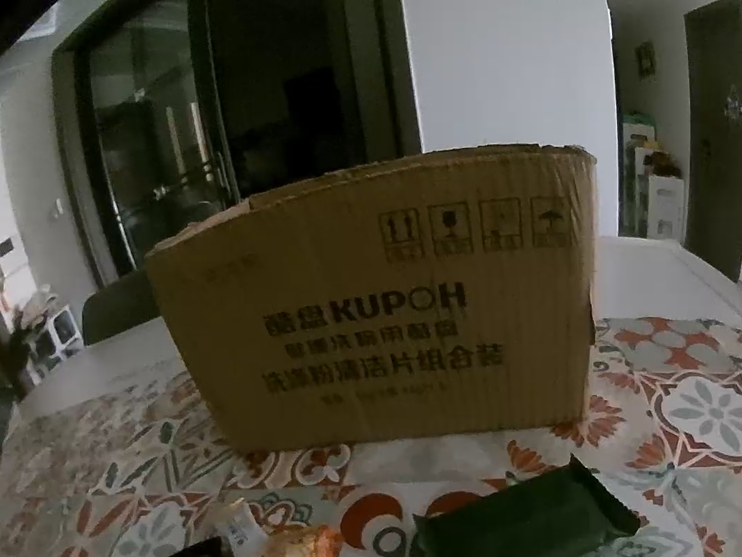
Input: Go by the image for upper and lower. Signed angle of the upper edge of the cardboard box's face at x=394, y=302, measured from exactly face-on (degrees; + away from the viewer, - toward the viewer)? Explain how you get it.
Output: Normal (right, down, forward): x=-0.20, y=0.36, z=-0.91
Result: -25
